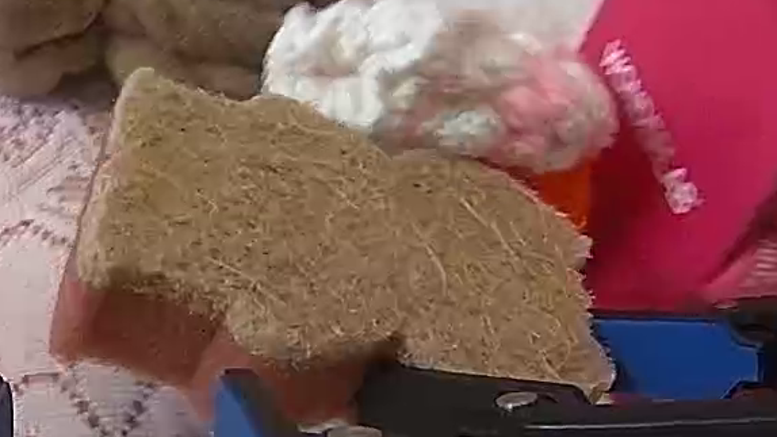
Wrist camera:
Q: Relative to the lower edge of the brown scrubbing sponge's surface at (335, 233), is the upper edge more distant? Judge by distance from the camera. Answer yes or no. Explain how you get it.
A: Normal (right, down, forward): (0.38, -0.64, -0.67)
Result: yes
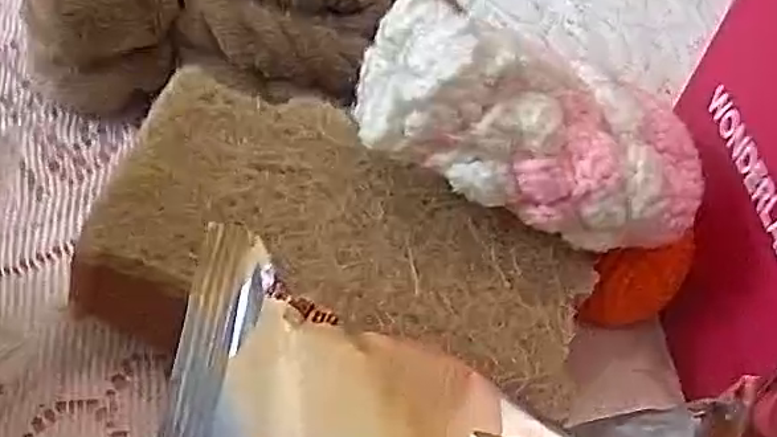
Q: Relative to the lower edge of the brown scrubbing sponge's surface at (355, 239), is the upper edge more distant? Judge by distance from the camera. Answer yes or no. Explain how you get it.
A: Normal (right, down, forward): (0.33, -0.60, -0.73)
Result: yes
